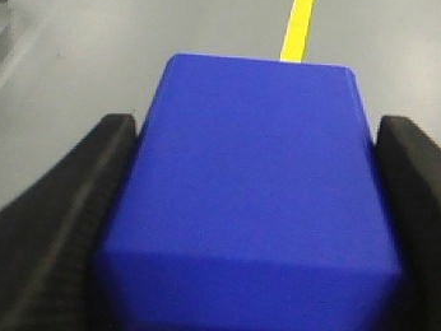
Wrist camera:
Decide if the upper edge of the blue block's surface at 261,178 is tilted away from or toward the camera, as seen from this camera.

Away from the camera

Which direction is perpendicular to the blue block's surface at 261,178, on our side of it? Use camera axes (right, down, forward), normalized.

[0.07, -0.77, -0.63]

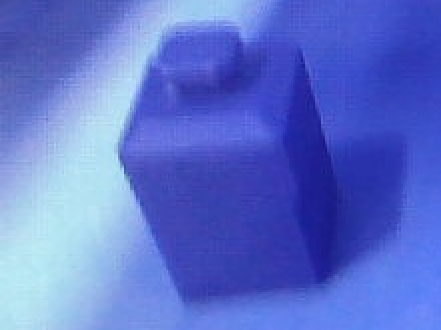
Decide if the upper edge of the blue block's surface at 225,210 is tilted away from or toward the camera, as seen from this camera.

Toward the camera

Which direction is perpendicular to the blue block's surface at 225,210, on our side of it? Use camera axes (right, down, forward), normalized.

[-0.13, 0.71, -0.70]

